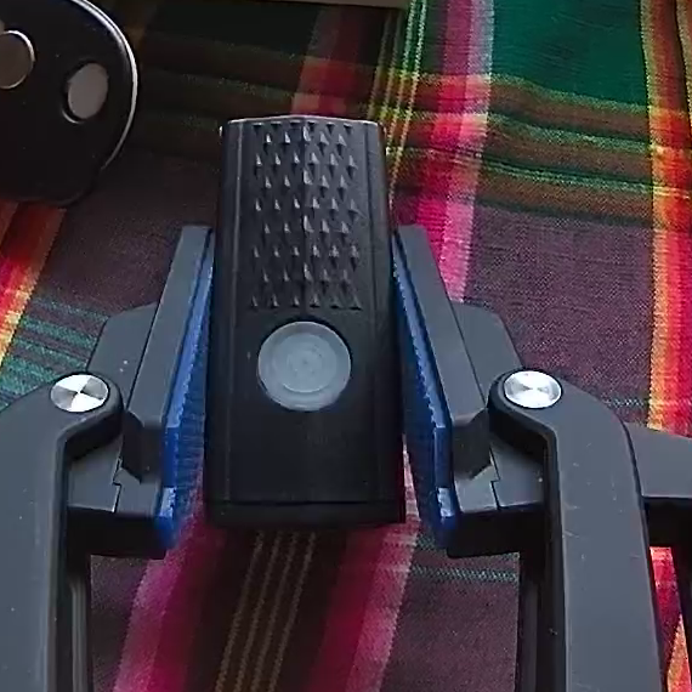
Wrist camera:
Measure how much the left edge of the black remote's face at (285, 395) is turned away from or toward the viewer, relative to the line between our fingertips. Away by 2 degrees
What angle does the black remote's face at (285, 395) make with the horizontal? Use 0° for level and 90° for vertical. 3 degrees
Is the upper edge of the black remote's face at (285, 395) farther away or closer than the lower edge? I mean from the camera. Farther away
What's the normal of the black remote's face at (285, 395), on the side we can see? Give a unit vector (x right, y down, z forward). [0.04, -0.24, -0.97]
